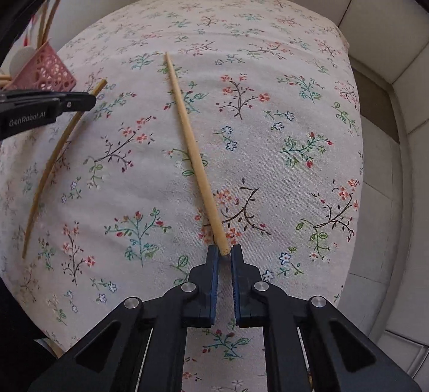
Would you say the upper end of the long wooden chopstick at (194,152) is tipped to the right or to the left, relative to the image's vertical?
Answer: to the left
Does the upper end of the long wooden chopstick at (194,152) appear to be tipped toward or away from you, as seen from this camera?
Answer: away from me
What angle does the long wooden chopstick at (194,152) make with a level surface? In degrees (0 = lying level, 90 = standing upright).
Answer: 0°
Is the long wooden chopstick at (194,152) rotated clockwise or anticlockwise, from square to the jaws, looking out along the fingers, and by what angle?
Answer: 19° anticlockwise
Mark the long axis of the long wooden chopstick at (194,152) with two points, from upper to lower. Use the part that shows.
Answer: (167,52) and (225,255)
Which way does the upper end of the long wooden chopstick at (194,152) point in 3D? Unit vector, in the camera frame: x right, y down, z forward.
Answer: [-0.29, -0.93, 0.21]
